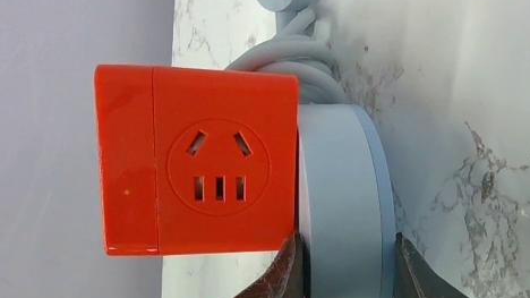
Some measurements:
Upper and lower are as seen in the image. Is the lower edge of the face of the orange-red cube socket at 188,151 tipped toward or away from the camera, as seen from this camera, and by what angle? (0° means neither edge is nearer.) 8° away.
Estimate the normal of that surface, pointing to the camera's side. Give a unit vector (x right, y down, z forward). [0.11, 0.13, -0.99]
